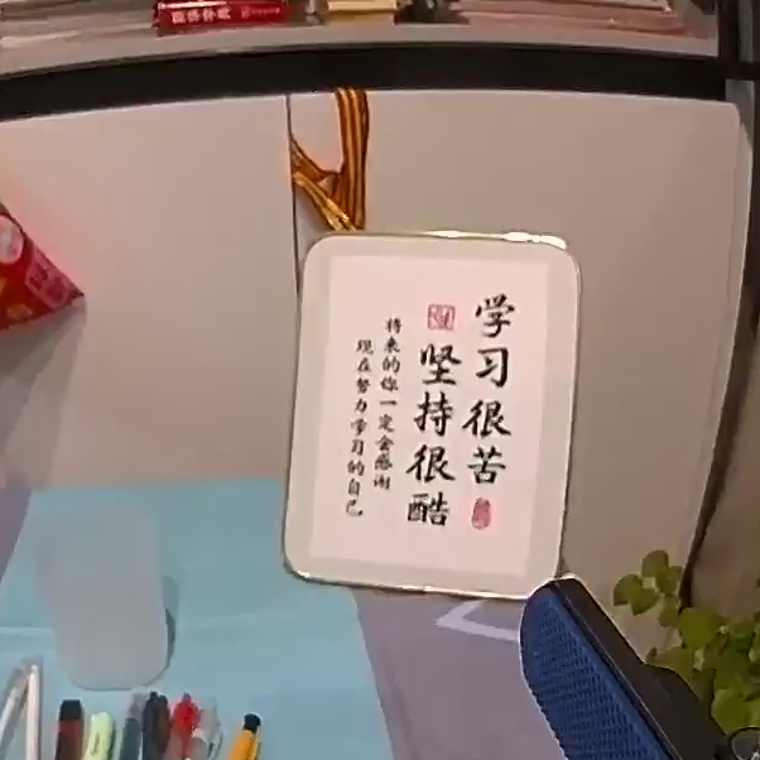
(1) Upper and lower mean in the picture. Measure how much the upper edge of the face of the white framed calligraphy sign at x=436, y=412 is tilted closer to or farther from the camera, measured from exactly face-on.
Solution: 0 deg
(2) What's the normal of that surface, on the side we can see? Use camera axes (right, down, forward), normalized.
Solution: x=-0.13, y=-0.04, z=-0.99
